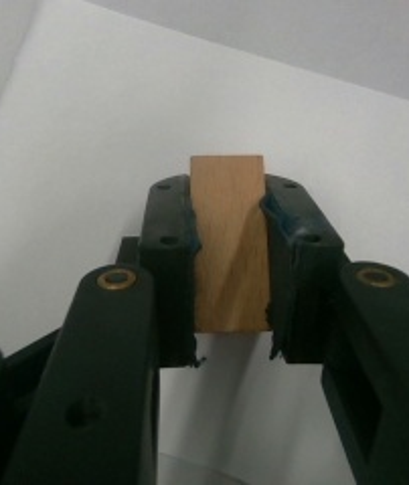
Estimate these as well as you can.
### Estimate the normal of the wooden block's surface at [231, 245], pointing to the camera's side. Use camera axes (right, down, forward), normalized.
[0.01, -0.10, -1.00]

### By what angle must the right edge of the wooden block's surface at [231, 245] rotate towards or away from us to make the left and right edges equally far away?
Turn it towards us by 4°

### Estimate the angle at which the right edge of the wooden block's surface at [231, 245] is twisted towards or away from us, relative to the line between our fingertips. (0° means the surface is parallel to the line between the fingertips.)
0°

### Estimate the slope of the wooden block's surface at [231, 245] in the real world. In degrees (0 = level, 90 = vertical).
5°

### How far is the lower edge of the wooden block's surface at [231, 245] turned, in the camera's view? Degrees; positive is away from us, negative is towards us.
-5

